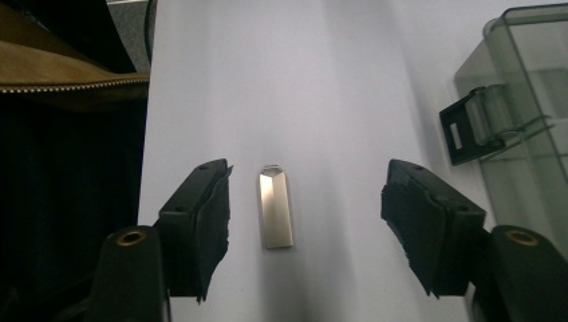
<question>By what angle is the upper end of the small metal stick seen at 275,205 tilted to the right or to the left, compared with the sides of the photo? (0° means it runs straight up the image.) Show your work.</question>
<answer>Ends: upper 273,165; lower 278,247
Result: 4 deg left</answer>
